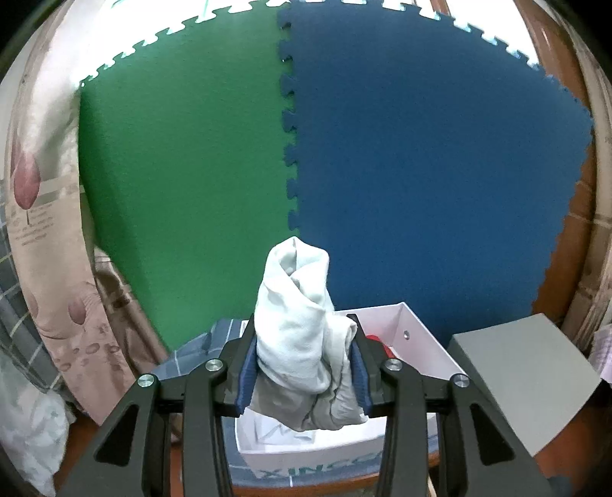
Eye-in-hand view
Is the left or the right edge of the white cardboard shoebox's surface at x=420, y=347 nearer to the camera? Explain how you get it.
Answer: Normal (right, down, forward): [-0.99, 0.08, -0.15]
Result: the right edge
